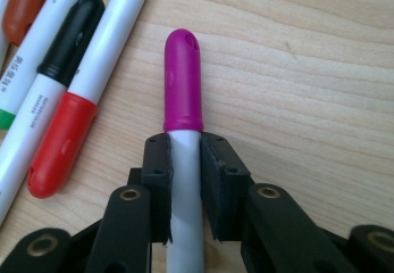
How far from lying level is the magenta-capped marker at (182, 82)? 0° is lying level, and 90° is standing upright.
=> 1°
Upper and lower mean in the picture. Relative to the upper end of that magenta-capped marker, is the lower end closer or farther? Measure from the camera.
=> Closer
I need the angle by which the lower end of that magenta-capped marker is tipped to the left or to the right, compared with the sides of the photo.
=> Right by 1°
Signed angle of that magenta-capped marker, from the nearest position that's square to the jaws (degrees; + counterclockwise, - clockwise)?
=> 0
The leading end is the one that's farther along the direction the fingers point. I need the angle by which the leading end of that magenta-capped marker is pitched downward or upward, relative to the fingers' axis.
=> Up by 64°
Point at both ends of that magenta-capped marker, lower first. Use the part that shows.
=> (183, 132) and (181, 28)
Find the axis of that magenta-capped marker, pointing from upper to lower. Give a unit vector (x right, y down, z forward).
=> (0.02, 0.99, -0.15)
